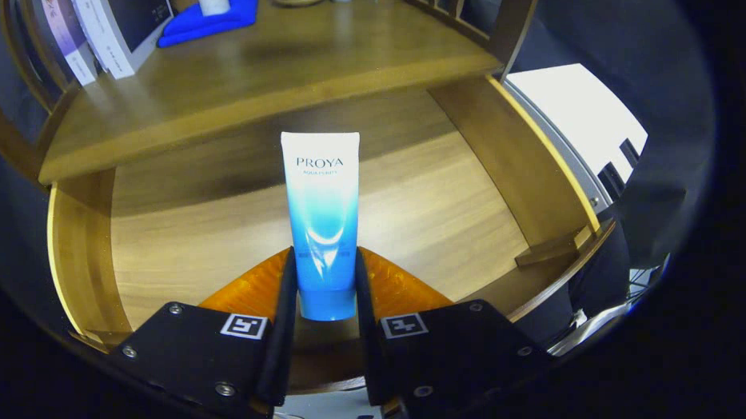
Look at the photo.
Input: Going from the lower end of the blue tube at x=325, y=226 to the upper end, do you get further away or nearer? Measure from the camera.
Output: nearer
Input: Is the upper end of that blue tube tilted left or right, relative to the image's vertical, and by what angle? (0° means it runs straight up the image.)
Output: 4° left
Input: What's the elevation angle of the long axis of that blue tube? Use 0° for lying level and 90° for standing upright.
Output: 34°
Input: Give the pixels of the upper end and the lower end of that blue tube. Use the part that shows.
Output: x=319, y=130 and x=331, y=320
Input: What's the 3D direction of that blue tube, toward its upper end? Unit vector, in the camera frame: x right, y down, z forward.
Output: (-0.03, -0.96, -0.28)
